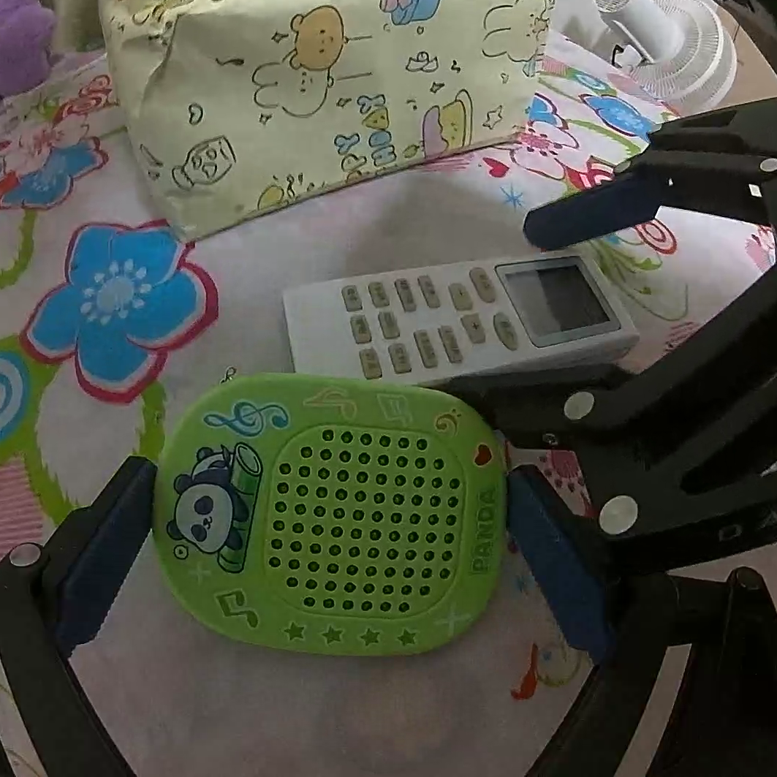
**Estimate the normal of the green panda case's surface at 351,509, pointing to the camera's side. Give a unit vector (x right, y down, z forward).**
x=0.16, y=-0.22, z=-0.96

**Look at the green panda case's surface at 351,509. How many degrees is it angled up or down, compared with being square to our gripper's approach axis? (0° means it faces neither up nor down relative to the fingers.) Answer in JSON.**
{"direction": "up", "degrees": 35}

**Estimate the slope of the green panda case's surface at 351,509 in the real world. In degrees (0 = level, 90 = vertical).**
14°

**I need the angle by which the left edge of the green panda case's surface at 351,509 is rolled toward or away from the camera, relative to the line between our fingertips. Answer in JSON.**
{"direction": "toward", "degrees": 1}

